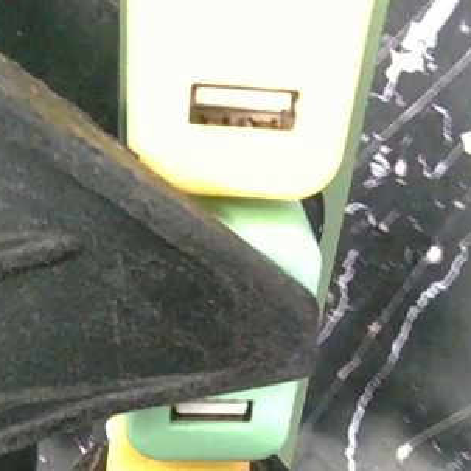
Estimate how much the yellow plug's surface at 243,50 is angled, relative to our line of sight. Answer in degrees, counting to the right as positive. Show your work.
Normal (right, down, forward): x=0.03, y=0.39, z=-0.92
Result: 2
